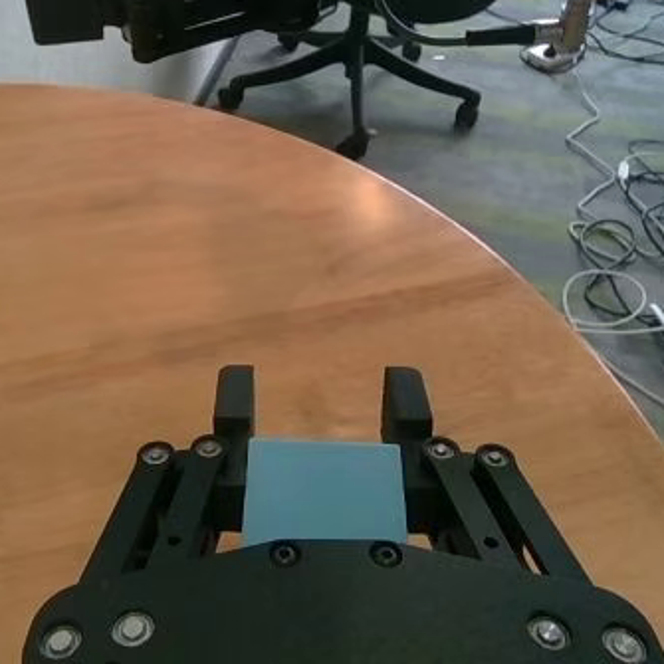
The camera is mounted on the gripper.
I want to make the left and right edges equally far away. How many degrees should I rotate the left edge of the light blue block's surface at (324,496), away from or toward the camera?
Turn it away from the camera by 3°.
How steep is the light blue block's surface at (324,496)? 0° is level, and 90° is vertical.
3°.
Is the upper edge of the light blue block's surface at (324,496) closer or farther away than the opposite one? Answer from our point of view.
Farther away.
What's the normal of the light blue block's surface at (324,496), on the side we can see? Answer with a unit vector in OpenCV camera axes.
[0.05, -0.69, -0.72]
